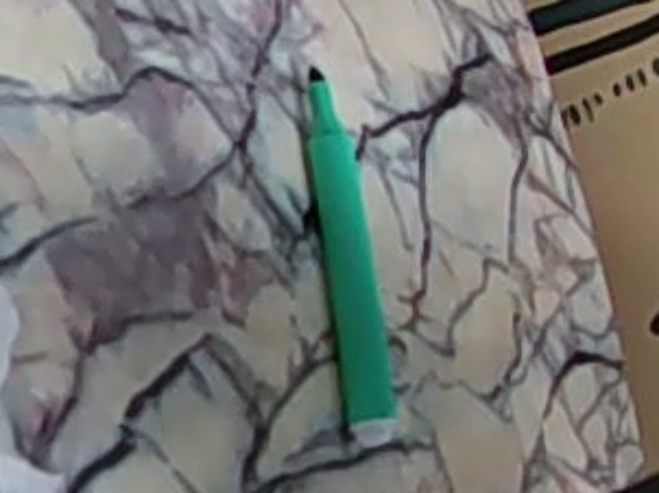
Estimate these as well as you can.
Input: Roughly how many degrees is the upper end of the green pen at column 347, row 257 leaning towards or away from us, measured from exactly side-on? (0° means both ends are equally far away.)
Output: Away by 17°
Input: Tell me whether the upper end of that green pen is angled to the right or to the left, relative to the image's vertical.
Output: Left
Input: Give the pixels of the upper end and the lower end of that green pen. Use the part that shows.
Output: column 313, row 72 and column 374, row 442
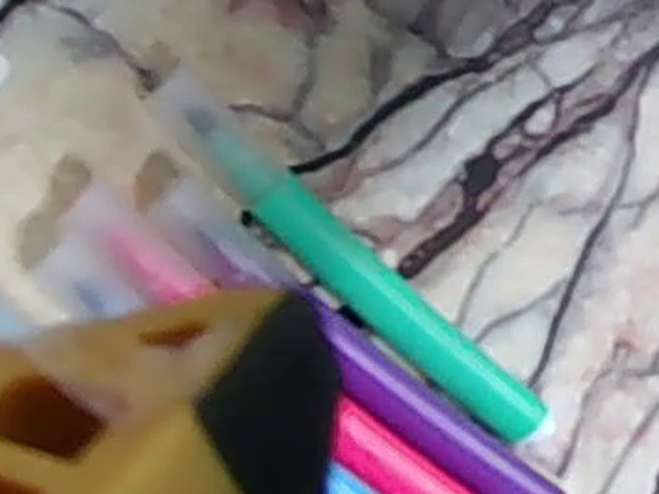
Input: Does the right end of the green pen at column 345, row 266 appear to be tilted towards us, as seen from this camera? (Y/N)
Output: N
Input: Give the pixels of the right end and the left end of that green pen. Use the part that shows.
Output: column 541, row 433 and column 162, row 83
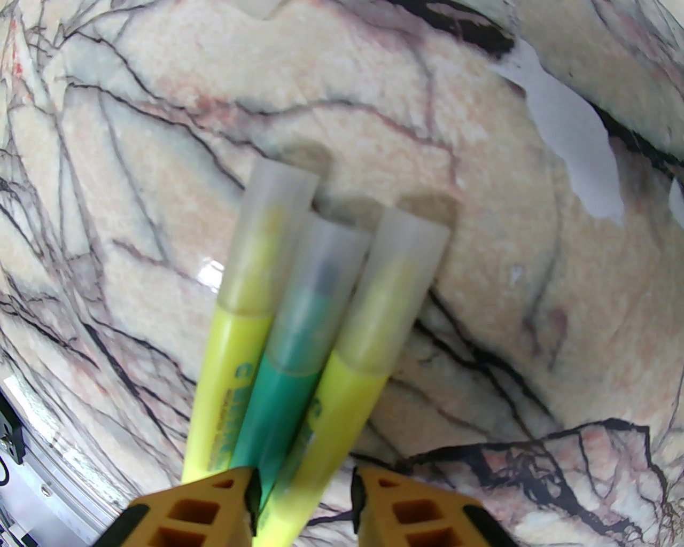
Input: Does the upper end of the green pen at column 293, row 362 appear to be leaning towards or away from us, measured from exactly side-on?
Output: Towards
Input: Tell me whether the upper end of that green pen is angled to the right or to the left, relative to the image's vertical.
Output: Right
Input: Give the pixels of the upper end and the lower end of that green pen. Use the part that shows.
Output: column 341, row 223 and column 244, row 497
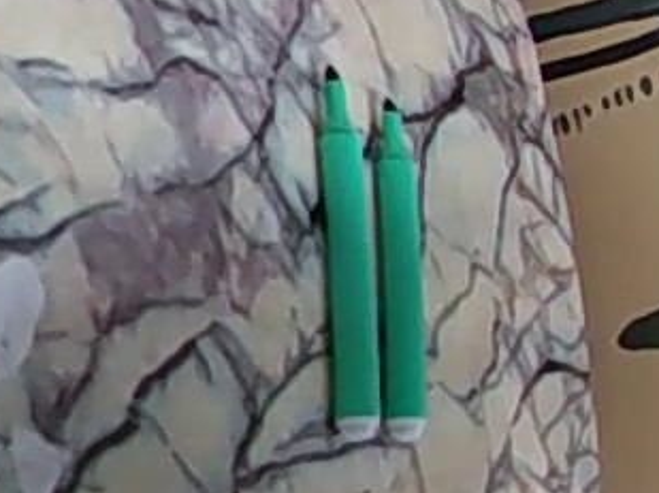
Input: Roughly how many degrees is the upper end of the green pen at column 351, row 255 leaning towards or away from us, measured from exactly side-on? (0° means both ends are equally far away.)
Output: Away by 15°
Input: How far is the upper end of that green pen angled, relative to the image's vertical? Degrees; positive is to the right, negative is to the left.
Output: -3
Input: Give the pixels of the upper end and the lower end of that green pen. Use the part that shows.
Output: column 335, row 71 and column 357, row 440
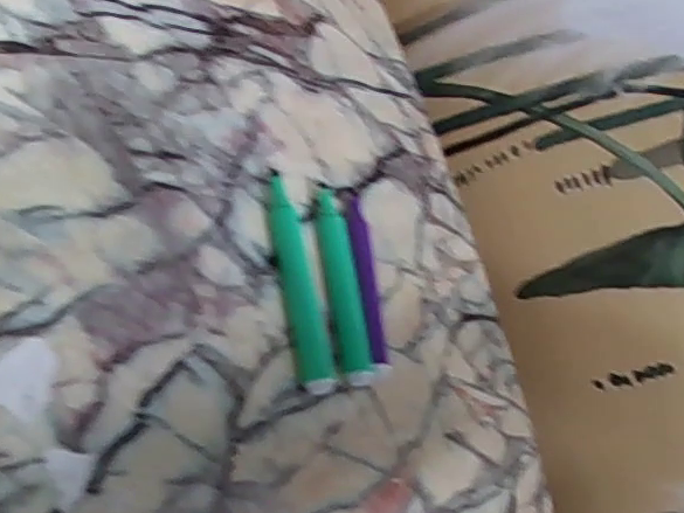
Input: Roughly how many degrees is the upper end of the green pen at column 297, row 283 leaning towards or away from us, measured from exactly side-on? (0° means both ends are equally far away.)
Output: Away by 15°
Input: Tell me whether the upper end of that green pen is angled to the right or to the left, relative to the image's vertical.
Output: Left
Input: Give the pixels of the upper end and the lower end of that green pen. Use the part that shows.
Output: column 272, row 174 and column 321, row 394
